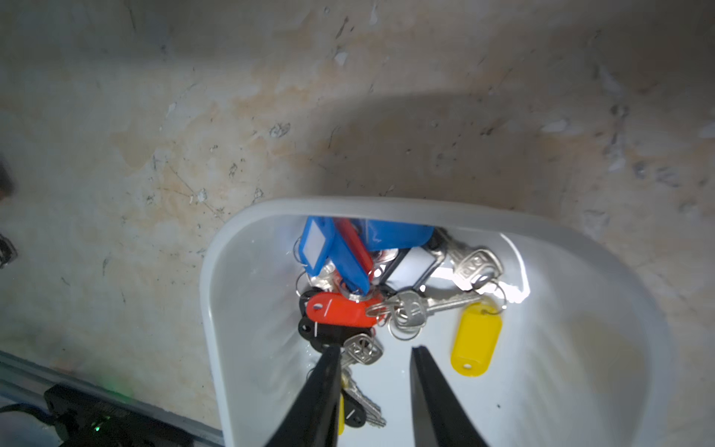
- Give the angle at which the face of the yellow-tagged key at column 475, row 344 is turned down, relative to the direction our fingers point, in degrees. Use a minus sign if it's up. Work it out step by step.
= Normal (right, down, forward): (-0.24, 0.33, -0.91)
Fingers: (0.04, -0.46, 0.89)
Result: -8
